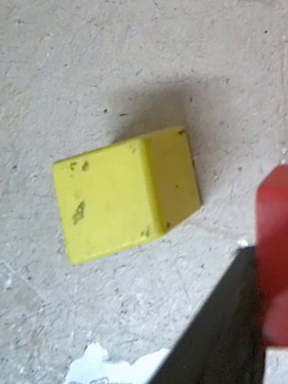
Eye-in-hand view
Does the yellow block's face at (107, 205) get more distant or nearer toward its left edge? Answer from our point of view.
More distant
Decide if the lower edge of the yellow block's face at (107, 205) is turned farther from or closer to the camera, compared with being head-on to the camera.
Farther
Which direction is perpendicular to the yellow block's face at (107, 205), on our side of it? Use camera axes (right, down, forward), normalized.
[-0.46, 0.23, -0.85]
